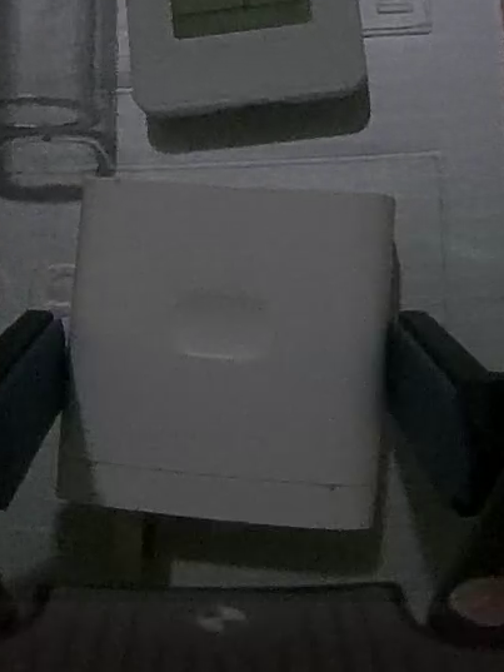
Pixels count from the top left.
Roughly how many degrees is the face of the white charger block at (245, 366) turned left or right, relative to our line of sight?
3 degrees left
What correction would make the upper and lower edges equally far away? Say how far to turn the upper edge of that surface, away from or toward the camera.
turn it 3 degrees away from the camera
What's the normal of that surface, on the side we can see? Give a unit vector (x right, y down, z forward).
x=-0.05, y=0.02, z=-1.00
